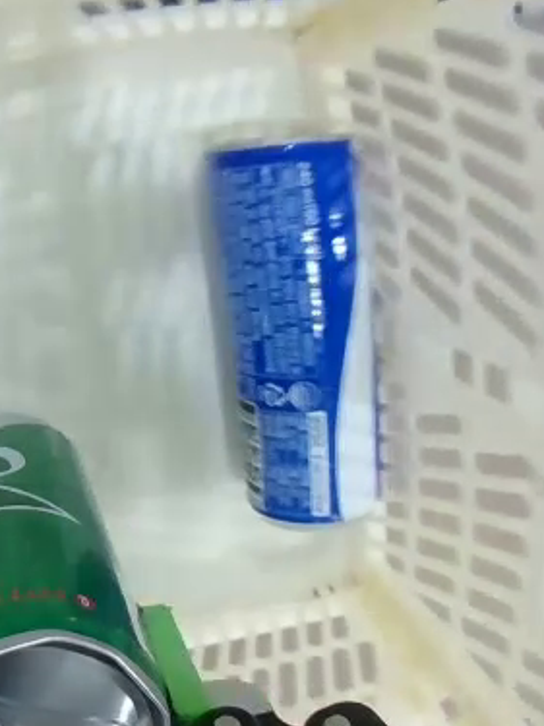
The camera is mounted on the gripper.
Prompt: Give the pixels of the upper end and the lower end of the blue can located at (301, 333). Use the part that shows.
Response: (276, 141) and (312, 525)

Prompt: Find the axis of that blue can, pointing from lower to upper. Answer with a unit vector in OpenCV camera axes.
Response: x=-0.09, y=-0.97, z=-0.23

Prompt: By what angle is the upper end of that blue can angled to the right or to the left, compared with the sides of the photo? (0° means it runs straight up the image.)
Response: left by 5 degrees

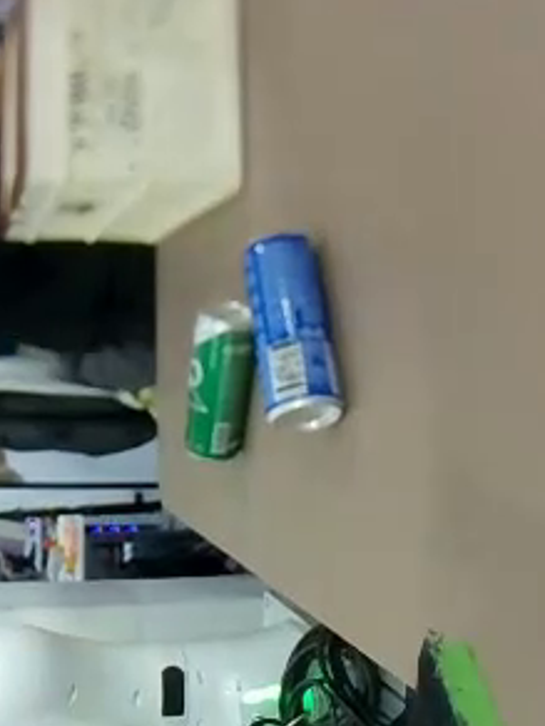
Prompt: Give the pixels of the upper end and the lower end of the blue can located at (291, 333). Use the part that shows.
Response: (275, 234) and (305, 431)

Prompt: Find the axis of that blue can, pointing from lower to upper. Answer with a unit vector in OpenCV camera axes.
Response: x=-0.12, y=-0.92, z=0.38

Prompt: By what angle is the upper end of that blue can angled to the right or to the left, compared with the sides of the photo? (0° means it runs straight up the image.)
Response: left by 8 degrees

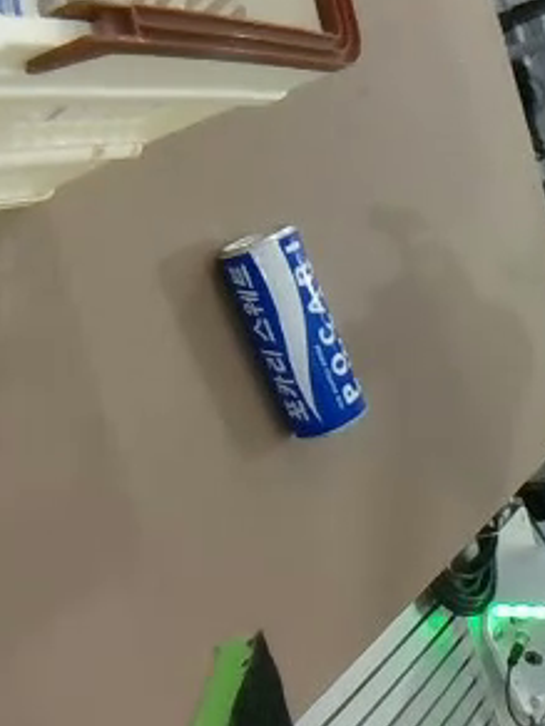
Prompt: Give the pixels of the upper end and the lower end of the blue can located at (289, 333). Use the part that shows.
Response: (242, 237) and (337, 428)

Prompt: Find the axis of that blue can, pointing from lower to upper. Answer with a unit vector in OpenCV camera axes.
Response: x=-0.45, y=-0.87, z=-0.22

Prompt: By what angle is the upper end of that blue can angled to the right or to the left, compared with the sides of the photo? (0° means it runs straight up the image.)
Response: left by 26 degrees

